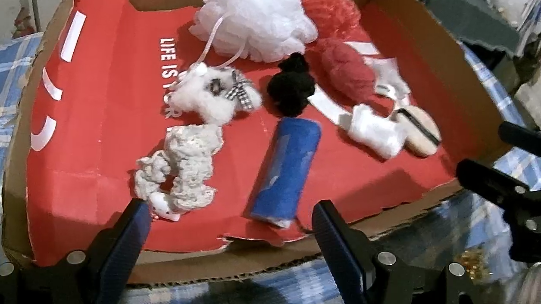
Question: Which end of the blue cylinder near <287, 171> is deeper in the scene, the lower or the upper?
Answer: The upper end.

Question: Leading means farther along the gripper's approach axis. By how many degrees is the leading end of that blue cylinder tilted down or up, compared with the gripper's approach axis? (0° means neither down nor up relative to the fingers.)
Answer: Up by 42°.

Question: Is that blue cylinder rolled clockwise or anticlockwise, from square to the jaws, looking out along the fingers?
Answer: Clockwise.

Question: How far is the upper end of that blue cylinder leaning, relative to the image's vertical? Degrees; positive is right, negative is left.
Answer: 16

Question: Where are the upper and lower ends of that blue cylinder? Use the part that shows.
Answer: <301, 117> and <271, 224>

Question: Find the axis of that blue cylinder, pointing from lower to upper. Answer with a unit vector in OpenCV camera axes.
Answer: (0.26, -0.82, 0.50)

